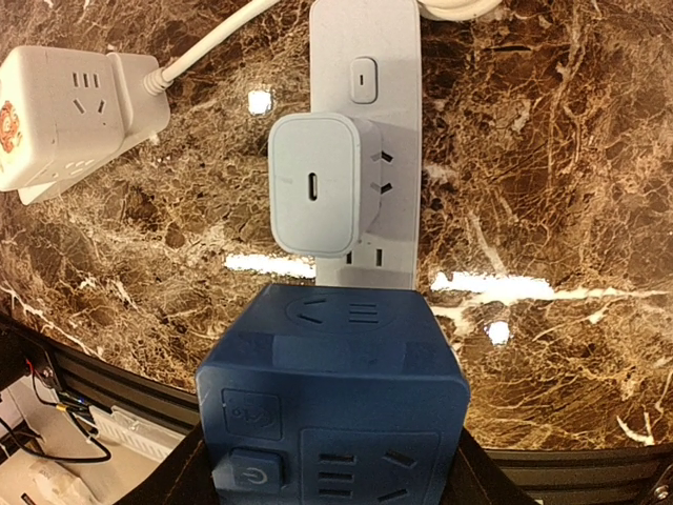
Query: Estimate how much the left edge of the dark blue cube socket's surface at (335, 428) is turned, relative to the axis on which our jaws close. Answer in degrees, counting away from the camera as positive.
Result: 4
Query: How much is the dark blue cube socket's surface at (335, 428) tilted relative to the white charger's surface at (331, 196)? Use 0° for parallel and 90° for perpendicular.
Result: 15°
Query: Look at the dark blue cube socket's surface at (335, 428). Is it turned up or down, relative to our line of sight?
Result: down
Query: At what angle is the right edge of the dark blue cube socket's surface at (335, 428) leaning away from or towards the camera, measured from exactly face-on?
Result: 4° towards
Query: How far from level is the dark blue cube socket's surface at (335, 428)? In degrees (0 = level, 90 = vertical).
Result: 15°
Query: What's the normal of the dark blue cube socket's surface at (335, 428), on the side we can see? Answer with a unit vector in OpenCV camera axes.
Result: x=-0.05, y=0.18, z=-0.98
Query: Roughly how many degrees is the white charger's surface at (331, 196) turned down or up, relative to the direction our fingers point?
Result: 6° up
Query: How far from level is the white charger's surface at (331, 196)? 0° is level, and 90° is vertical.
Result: 0°
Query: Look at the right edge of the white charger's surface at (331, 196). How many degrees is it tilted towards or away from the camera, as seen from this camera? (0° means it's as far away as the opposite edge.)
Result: 16° towards
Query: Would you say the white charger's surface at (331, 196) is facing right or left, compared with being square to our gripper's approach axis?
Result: left
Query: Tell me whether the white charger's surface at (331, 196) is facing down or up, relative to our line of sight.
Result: down
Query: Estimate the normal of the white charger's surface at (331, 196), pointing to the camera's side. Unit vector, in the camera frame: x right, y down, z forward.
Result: x=-0.26, y=0.32, z=-0.91
